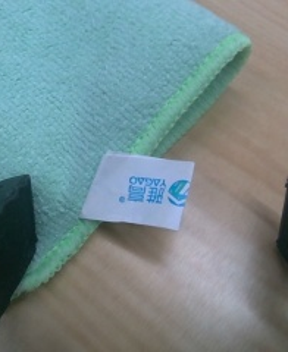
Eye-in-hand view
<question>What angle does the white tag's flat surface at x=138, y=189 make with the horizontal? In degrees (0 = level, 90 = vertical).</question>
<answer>19°</answer>
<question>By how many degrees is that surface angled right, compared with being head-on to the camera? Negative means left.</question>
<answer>-10</answer>
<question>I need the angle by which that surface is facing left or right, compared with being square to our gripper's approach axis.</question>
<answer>left by 13°</answer>
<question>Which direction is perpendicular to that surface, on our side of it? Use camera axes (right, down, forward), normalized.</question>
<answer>[-0.15, -0.17, -0.97]</answer>
